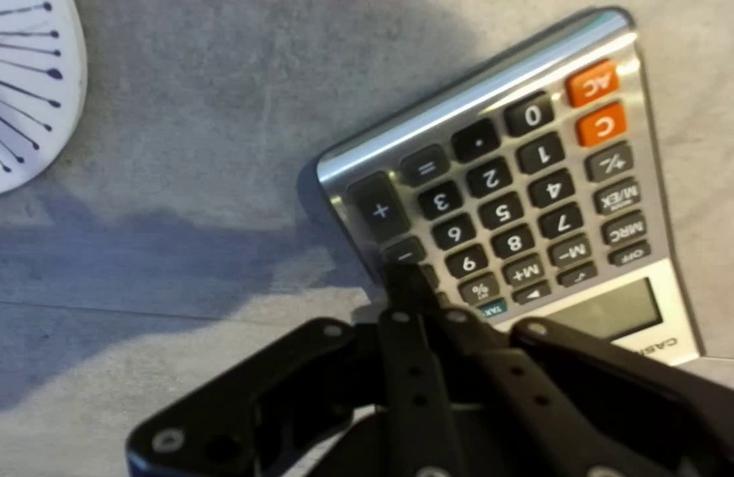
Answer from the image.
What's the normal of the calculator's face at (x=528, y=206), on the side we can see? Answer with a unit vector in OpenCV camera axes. (0.13, 0.51, -0.85)
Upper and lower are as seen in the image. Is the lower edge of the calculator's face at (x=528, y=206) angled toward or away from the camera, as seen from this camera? away
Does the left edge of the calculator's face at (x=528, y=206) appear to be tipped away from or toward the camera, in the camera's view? toward
